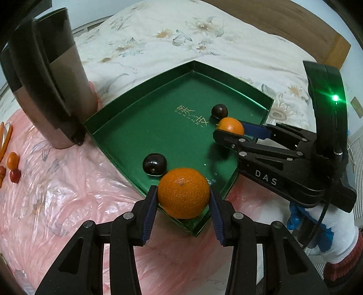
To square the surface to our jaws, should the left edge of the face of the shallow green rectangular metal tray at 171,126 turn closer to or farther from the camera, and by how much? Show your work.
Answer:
Normal (right, down, forward): x=0.06, y=-0.53, z=-0.85
Line between the fingertips: x=1.00, y=0.01, z=0.01
Result: turn it farther from the camera by 3 degrees
